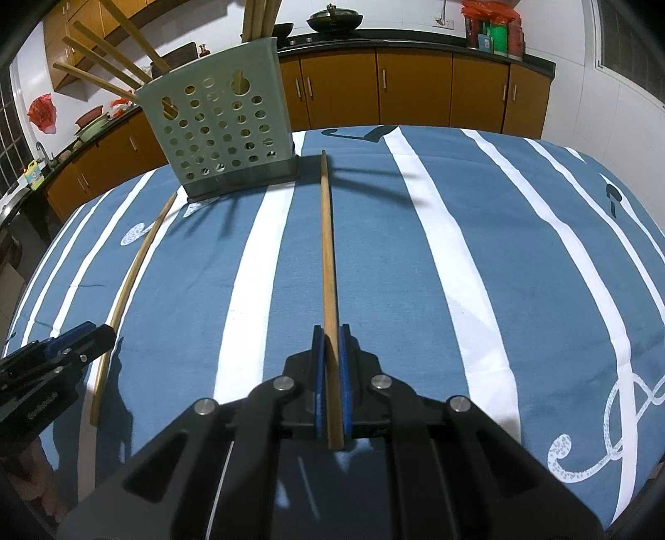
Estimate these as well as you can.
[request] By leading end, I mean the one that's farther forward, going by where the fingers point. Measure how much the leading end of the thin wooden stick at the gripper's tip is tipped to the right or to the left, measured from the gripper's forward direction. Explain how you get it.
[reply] Ends: upper x=323, y=150; lower x=337, y=450
Axis, lower to upper (right, down, forward): [-0.04, -0.76, 0.65]
Fingers: [-0.01, -0.25, 0.97]
Result: Left by 3°
